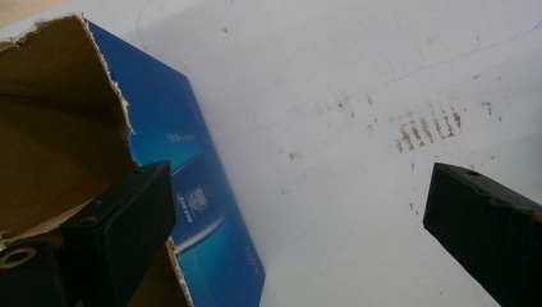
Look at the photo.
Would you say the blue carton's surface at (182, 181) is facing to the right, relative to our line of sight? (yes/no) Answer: yes
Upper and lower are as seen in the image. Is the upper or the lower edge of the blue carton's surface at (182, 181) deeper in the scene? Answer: upper
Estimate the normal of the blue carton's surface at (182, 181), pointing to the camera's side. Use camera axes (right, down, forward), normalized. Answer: x=0.94, y=-0.34, z=-0.09
